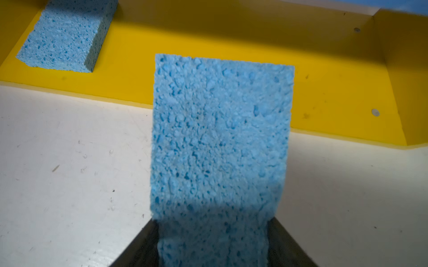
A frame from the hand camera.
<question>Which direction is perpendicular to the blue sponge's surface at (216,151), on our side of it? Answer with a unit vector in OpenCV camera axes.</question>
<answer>x=0.00, y=-0.01, z=-1.00</answer>
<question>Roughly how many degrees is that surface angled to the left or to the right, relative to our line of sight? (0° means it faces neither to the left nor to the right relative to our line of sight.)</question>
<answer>1° right</answer>
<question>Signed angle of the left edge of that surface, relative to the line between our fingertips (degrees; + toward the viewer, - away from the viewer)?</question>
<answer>-1</answer>
